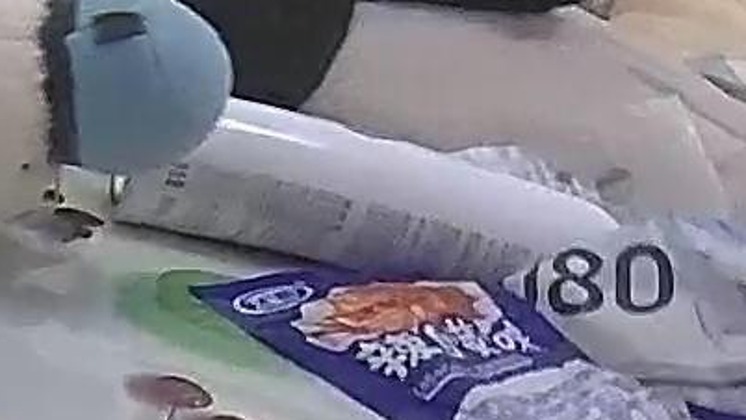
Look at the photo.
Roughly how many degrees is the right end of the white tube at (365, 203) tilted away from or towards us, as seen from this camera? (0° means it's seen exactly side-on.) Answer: 14 deg away
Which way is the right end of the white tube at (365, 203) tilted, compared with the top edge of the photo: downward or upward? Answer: down
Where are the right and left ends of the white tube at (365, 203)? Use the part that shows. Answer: (609, 257) and (118, 169)
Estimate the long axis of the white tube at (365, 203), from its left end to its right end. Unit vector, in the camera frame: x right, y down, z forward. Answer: (0.95, 0.18, 0.25)
